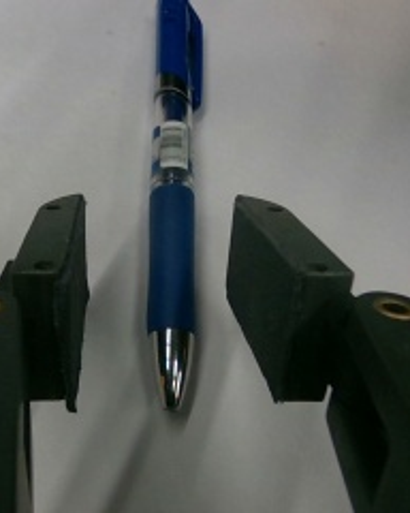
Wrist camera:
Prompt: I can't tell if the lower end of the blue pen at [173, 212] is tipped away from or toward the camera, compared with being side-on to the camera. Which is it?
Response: Toward.

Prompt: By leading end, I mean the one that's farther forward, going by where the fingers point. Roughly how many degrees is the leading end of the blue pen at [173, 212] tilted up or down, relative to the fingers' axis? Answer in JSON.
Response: {"direction": "up", "degrees": 43}

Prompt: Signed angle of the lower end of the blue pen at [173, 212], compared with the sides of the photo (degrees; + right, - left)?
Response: -2

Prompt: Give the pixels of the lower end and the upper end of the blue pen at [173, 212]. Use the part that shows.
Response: [166, 409] and [180, 0]

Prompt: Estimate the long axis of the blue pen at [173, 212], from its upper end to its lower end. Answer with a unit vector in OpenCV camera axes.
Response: x=0.00, y=0.87, z=-0.48

